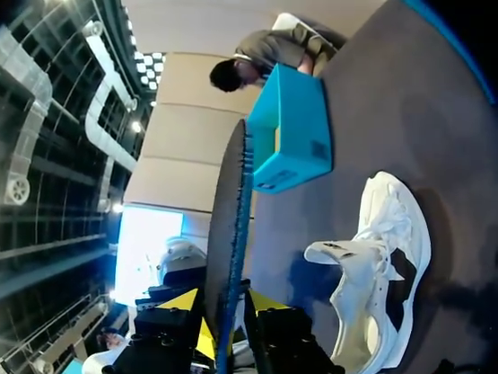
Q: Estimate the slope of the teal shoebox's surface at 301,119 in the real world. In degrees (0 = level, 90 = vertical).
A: 90 degrees
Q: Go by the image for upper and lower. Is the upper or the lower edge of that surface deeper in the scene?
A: the upper edge
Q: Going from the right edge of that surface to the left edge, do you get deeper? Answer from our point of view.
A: no
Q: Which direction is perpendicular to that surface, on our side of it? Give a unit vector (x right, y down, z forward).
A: x=0.28, y=-0.20, z=-0.94
